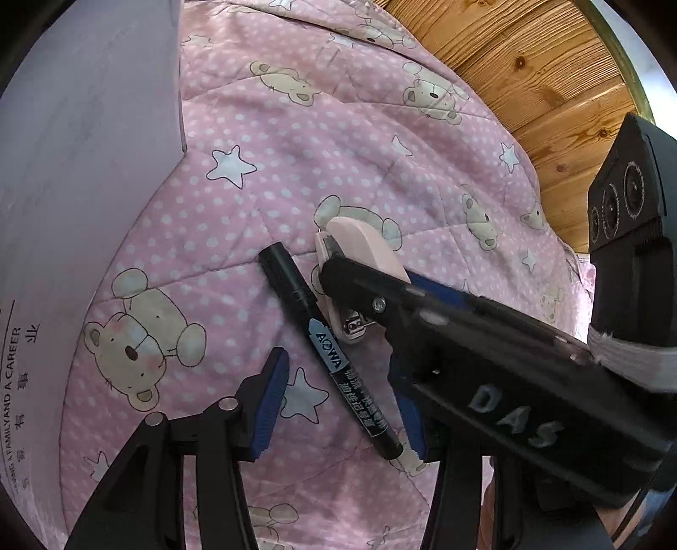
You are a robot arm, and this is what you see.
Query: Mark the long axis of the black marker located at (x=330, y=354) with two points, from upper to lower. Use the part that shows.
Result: (x=269, y=246) and (x=397, y=457)
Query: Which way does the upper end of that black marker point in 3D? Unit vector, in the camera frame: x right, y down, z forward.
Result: (-0.49, -0.87, -0.01)
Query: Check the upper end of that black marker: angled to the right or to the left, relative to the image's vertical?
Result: To the left
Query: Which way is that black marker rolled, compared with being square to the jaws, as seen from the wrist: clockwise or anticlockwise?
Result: Anticlockwise
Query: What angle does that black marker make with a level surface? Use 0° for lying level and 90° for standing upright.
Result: 1 deg
